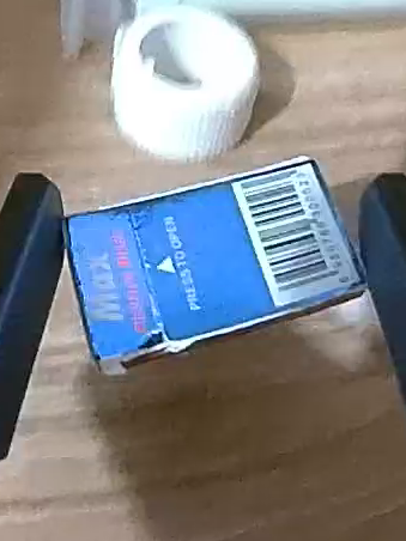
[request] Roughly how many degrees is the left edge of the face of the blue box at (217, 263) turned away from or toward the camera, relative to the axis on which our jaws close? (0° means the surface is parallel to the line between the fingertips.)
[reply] 4 deg toward
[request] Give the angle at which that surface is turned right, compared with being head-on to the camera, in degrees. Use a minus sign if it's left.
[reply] 5
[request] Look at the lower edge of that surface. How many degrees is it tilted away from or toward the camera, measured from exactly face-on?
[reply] 22 deg toward
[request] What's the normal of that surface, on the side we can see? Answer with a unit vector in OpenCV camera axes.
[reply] [0.07, -0.36, -0.93]
